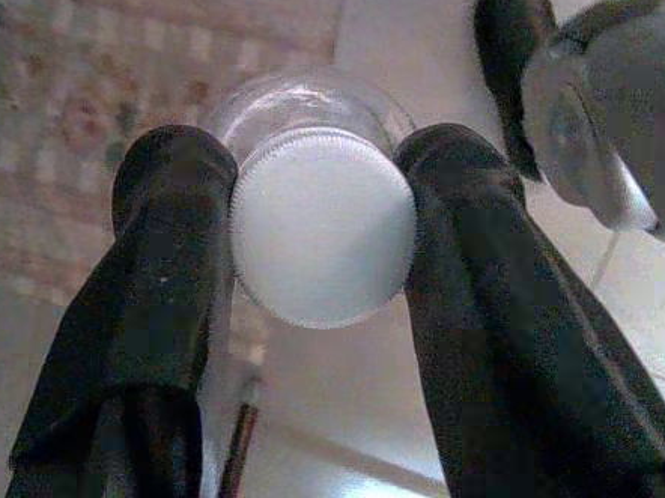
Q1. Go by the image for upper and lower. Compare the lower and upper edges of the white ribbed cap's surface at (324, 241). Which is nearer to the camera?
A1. upper

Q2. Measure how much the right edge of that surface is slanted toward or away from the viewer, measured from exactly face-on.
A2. away by 4 degrees

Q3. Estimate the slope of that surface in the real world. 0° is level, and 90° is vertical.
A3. 10 degrees

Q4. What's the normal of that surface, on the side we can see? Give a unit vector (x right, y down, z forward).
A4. x=0.07, y=0.37, z=-0.93

